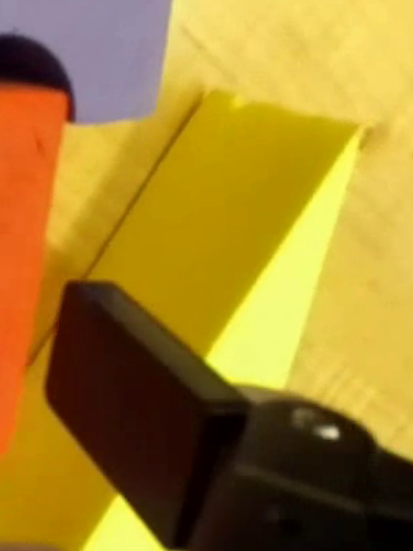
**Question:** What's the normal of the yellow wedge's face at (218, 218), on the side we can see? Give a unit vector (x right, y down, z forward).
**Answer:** (-0.53, -0.47, -0.70)

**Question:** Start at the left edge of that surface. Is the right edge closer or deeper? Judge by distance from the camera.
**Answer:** closer

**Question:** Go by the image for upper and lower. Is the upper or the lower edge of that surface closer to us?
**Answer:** lower

